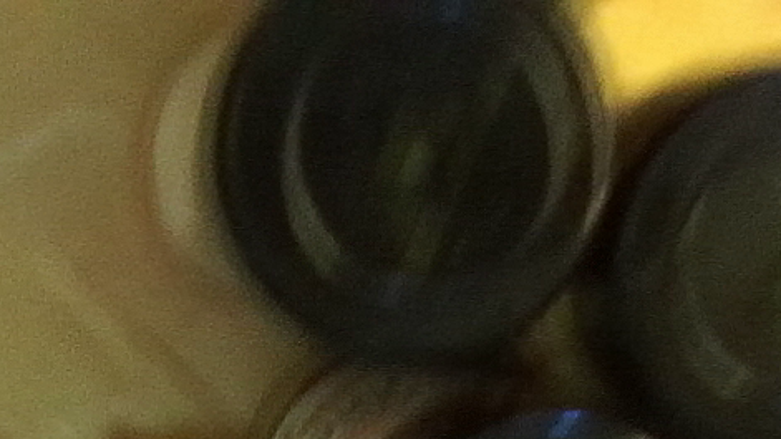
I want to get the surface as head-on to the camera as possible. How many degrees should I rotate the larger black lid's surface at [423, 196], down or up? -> turn it down by 3 degrees
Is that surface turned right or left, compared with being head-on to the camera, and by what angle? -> right by 12 degrees
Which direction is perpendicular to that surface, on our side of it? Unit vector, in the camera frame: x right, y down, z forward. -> x=0.19, y=-0.04, z=-0.98
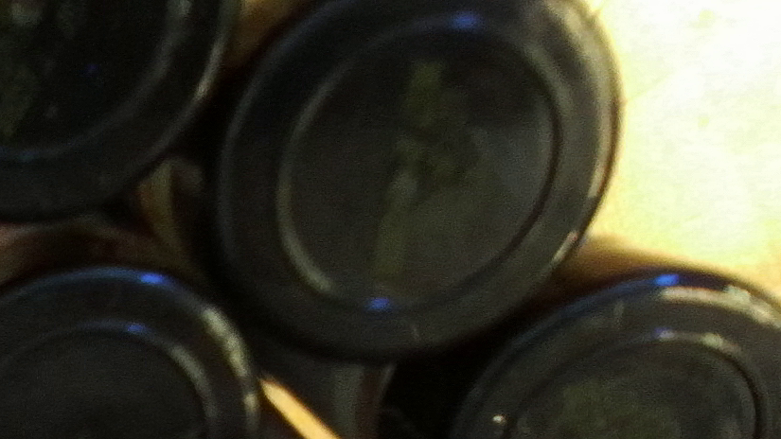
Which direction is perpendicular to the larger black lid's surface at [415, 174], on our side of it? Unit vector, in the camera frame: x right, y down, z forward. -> x=0.40, y=0.15, z=-0.90
